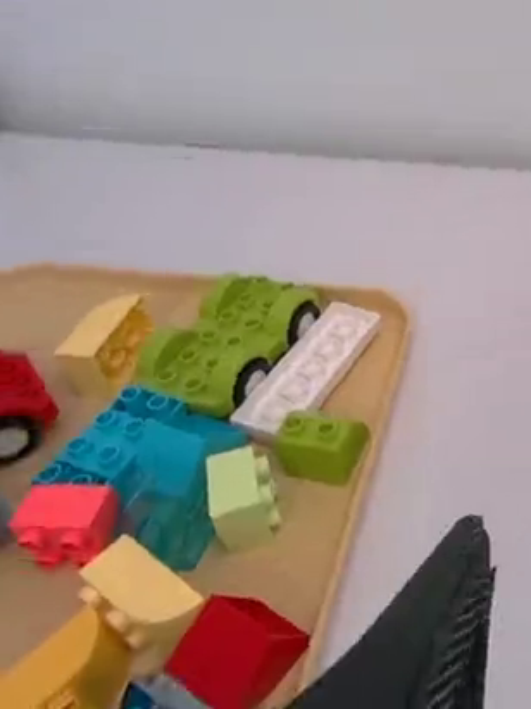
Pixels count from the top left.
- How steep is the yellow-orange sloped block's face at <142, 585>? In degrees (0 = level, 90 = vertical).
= 3 degrees
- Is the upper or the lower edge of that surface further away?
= upper
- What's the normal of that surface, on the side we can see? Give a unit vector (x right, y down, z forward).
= x=-0.21, y=-0.67, z=-0.71
